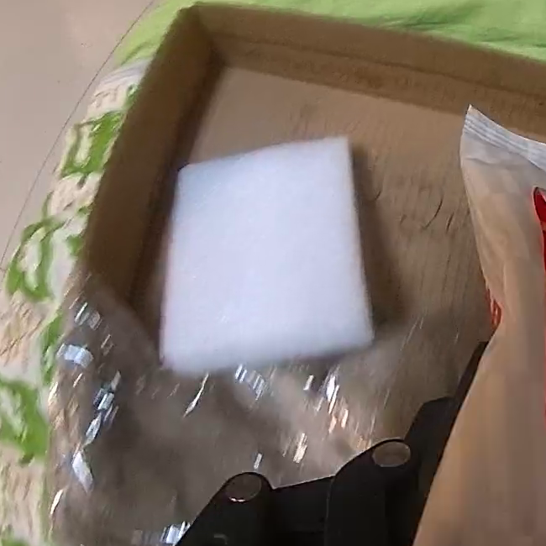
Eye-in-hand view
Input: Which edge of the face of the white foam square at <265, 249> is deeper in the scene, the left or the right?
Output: Left
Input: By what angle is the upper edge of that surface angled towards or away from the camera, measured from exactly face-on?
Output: 25 deg away
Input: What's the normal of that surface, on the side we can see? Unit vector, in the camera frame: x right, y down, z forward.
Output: x=-0.28, y=-0.36, z=-0.89
